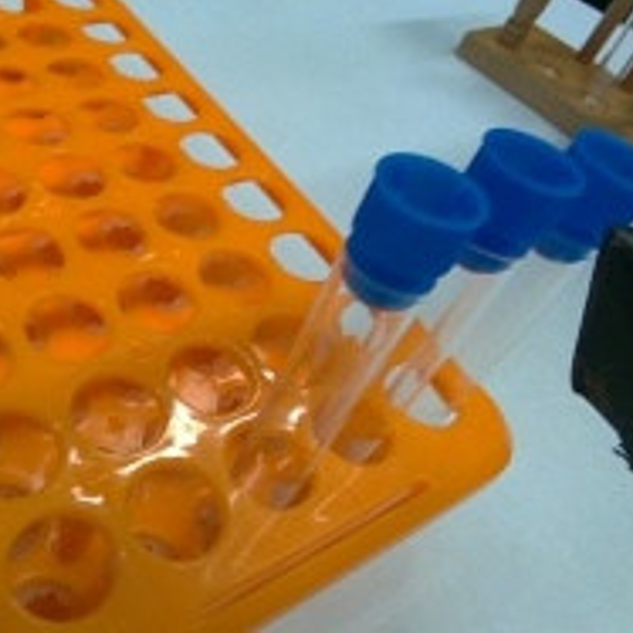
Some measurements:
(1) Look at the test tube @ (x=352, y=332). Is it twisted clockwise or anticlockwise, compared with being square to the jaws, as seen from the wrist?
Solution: Clockwise.
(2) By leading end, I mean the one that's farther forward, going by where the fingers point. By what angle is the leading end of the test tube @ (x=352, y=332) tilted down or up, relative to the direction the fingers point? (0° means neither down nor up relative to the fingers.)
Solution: Down by 61 deg.
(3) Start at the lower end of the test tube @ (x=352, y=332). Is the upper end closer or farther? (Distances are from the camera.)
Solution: Closer.
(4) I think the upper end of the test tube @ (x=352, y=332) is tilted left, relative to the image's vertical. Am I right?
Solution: No.
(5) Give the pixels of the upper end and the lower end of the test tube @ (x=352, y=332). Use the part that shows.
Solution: (x=447, y=166) and (x=257, y=496)
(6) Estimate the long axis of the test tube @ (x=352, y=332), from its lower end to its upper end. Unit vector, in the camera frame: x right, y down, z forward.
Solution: [0.30, -0.59, -0.75]
